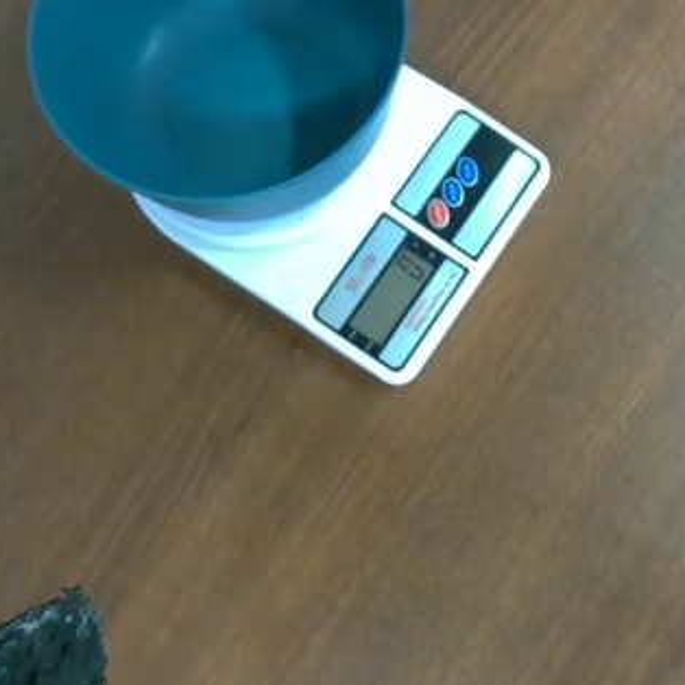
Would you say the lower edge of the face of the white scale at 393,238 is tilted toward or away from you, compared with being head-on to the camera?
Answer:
Toward me.
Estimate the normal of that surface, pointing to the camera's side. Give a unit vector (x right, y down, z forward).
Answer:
x=-0.07, y=-0.18, z=-0.98
